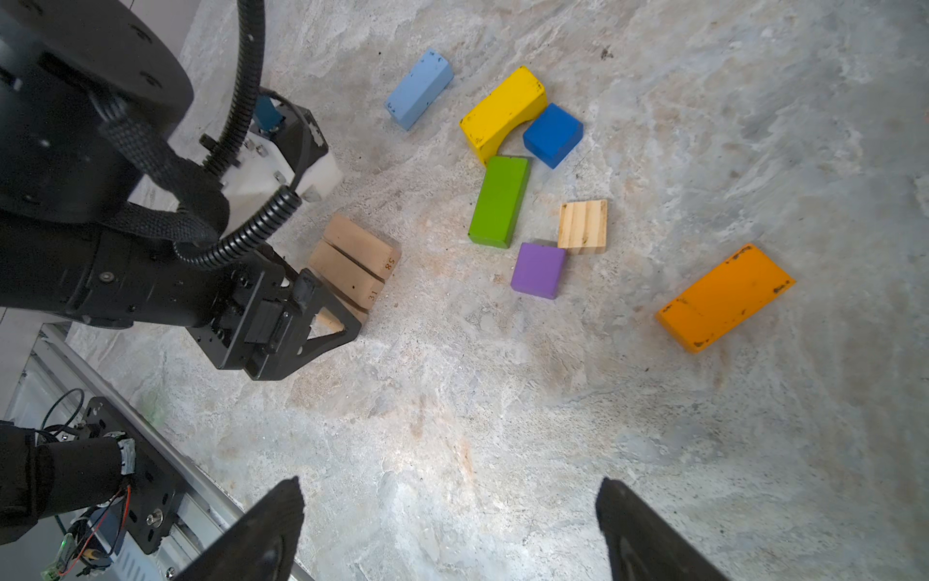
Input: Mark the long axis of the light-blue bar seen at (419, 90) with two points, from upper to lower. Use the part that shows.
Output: (445, 58) and (394, 120)
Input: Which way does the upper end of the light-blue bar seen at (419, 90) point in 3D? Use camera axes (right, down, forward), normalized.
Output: x=0.72, y=-0.69, z=-0.08
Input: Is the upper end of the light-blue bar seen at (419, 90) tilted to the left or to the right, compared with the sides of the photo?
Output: right
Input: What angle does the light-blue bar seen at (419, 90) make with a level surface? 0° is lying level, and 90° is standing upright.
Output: 0 degrees
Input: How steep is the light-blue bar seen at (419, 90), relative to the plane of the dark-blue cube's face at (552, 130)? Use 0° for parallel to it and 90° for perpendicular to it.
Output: 1 degree
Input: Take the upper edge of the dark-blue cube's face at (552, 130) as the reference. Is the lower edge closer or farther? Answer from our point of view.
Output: closer
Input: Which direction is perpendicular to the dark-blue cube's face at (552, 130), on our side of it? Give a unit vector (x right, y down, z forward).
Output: x=-0.28, y=-0.21, z=-0.94
